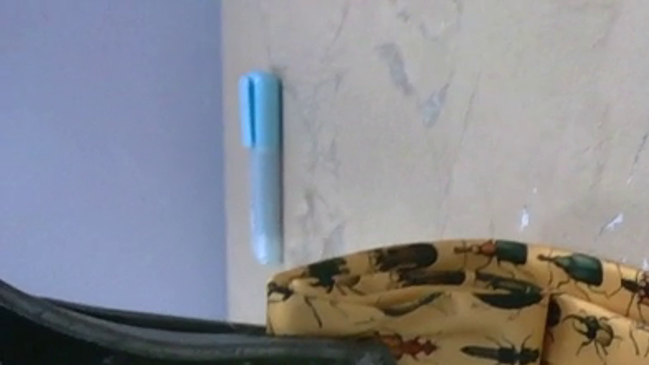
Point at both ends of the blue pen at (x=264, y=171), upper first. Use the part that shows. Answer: (x=259, y=71) and (x=269, y=264)
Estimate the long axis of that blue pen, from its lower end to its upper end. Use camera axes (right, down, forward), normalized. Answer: [0.05, -0.97, -0.25]
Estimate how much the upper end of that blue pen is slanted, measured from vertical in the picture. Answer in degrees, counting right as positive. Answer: -3
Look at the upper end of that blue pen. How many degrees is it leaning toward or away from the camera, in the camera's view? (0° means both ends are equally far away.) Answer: toward the camera by 14°
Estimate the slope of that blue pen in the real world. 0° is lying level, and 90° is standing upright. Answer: 3°
